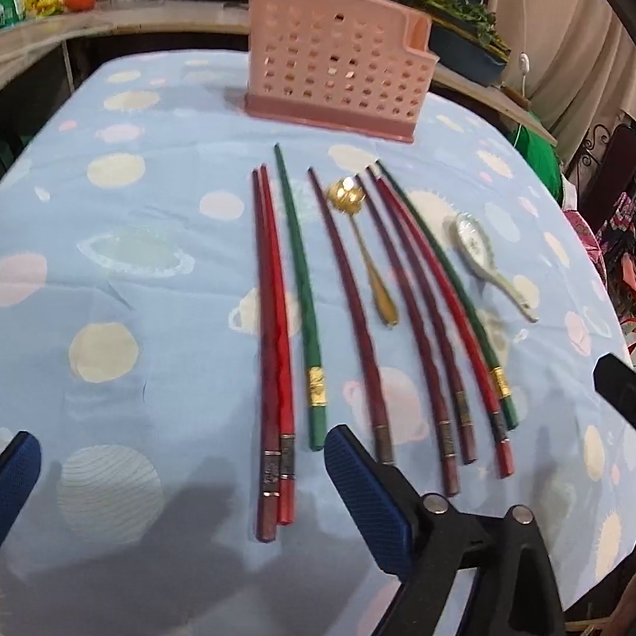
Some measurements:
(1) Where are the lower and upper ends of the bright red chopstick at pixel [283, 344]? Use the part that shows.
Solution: [286, 524] and [262, 164]
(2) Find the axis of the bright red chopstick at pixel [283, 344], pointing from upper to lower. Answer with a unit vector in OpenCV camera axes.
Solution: (0.12, 0.85, -0.52)
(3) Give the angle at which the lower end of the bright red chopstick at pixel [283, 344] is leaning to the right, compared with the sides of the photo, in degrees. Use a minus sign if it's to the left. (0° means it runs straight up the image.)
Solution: 4
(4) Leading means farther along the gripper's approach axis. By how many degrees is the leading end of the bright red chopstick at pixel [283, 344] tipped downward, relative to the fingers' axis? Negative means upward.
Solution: -44
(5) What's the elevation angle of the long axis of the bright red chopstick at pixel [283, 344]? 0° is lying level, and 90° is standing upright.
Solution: 0 degrees
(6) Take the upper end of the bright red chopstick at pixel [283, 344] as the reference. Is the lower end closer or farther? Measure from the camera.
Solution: Closer
